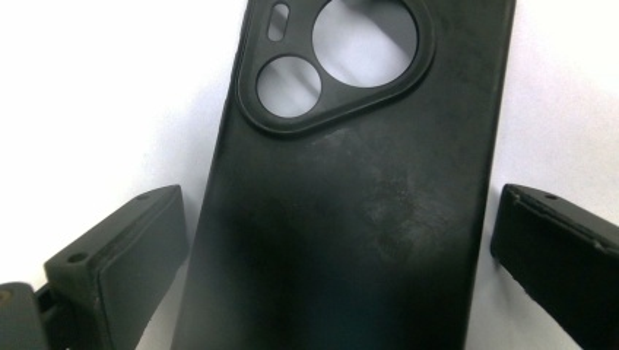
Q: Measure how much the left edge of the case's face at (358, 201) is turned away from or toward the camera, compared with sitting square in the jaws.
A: 0°
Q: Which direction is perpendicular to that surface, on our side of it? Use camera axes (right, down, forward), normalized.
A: [0.00, -0.07, -1.00]
